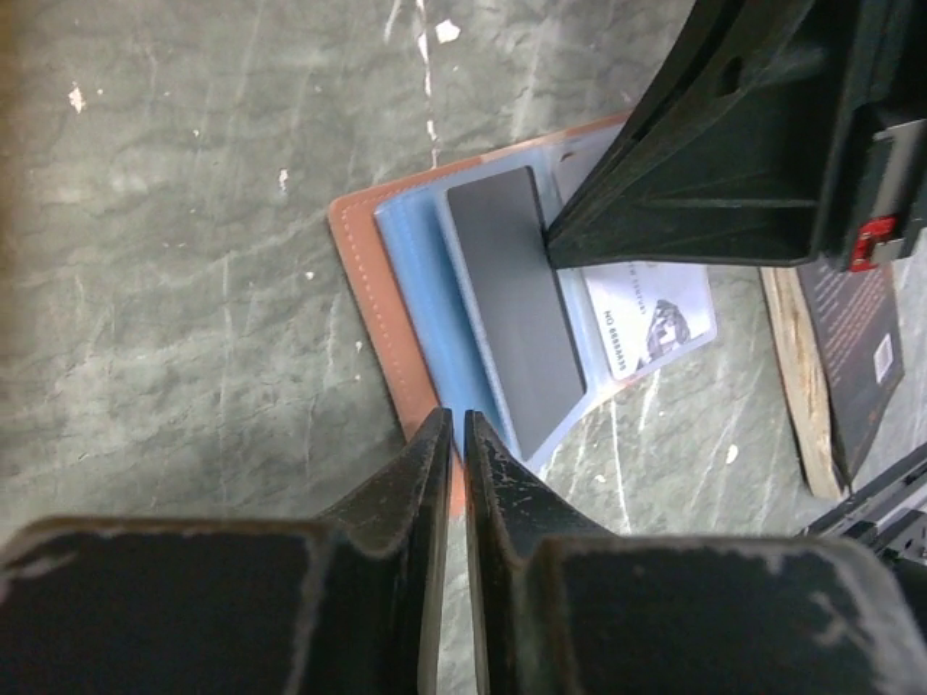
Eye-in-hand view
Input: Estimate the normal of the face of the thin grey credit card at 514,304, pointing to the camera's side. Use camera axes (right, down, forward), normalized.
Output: x=0.70, y=-0.01, z=-0.72
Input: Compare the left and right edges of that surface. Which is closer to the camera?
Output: left
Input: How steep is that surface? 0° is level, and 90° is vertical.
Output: 10 deg
